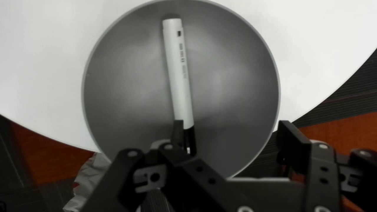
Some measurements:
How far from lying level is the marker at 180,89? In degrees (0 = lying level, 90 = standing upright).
4 deg
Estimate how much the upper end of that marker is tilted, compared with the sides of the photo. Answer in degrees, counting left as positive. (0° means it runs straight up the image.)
9
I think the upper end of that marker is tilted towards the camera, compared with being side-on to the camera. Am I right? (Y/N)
Y
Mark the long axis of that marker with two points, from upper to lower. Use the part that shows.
169,18 and 191,155
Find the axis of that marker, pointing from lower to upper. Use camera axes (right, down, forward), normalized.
(-0.14, -0.94, -0.30)
